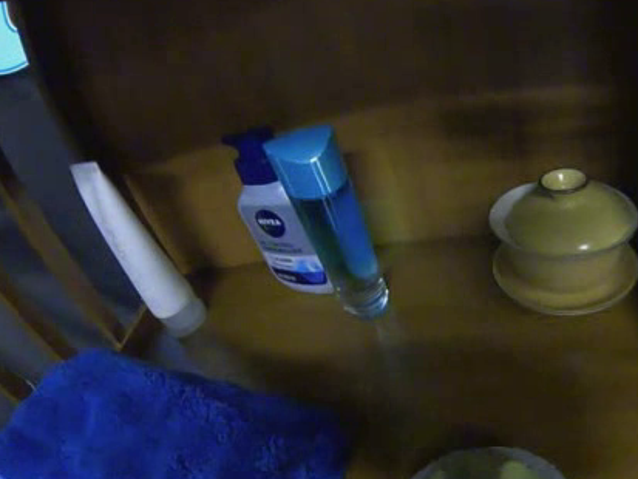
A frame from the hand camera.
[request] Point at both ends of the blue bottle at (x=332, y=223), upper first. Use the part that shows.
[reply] (x=294, y=130) and (x=373, y=316)
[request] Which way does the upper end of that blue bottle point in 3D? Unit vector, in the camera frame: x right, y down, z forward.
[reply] x=-0.32, y=-0.75, z=-0.58
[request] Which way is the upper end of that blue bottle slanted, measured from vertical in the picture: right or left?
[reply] Left
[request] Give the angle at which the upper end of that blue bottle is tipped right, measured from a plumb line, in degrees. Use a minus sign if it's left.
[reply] 1
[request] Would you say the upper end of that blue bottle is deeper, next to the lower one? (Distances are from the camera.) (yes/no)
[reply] No
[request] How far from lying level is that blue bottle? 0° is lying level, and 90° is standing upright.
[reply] 86 deg
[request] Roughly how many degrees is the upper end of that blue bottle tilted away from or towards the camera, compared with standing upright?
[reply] Towards by 4 deg
